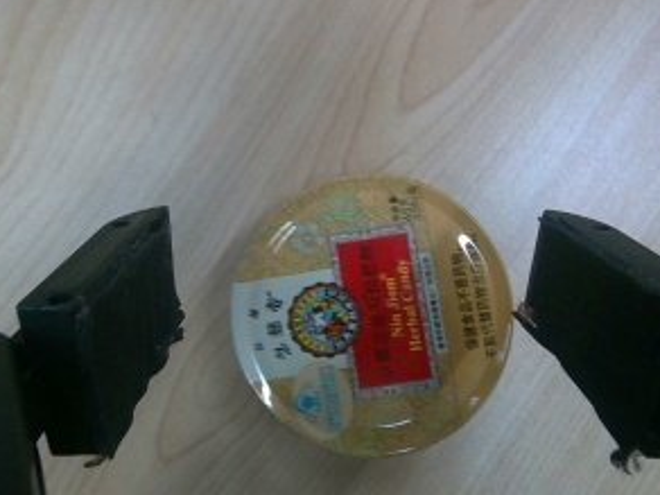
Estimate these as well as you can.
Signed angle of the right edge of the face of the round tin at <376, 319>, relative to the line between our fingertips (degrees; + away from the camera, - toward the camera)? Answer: -4
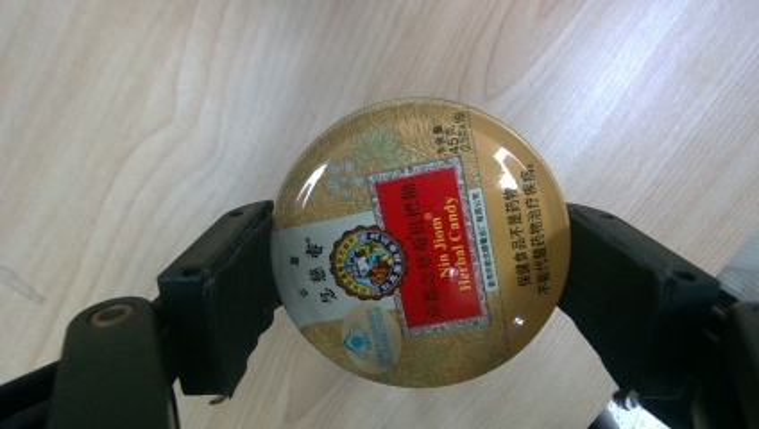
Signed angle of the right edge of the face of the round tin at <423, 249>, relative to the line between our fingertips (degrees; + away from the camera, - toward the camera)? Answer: -2
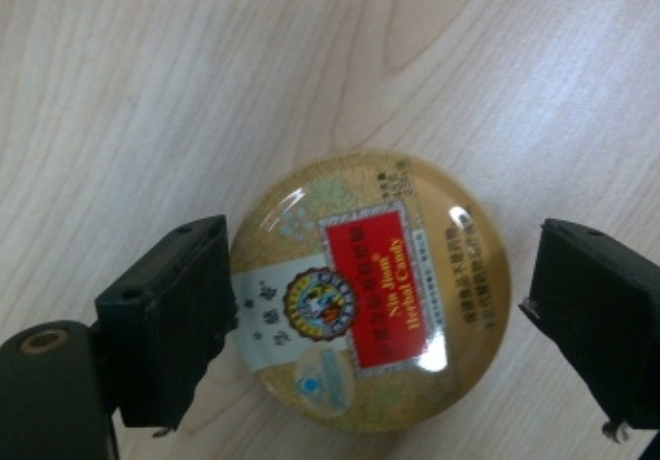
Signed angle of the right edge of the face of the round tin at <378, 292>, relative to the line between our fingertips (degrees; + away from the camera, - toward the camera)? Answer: -3
